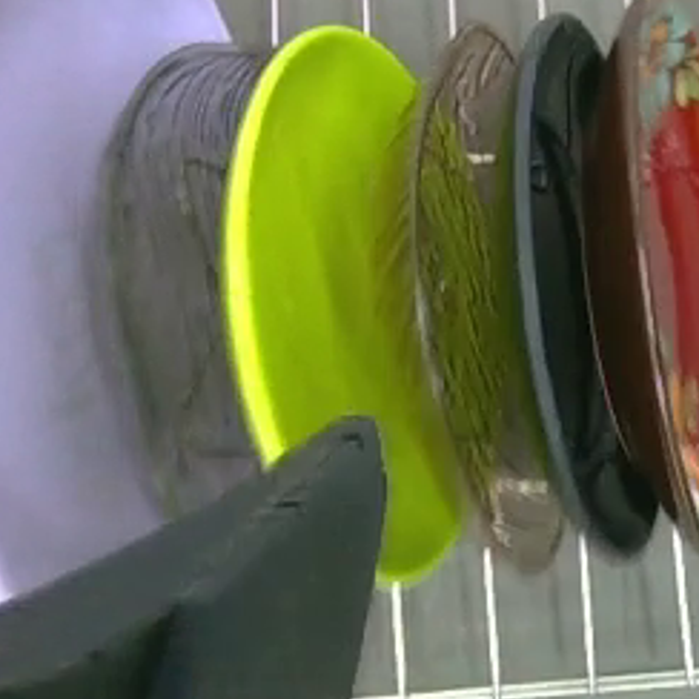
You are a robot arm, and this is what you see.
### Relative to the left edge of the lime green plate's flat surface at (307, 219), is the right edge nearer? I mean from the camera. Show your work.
Normal (right, down, forward): [0.84, -0.18, -0.51]
Result: no

